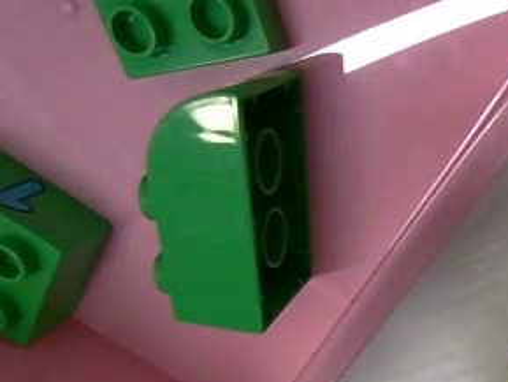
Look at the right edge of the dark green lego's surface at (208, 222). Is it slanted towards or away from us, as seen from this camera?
Towards.
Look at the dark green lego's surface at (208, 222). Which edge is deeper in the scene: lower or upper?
Lower.
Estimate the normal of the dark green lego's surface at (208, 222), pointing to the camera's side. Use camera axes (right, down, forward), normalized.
(-0.40, 0.29, -0.87)
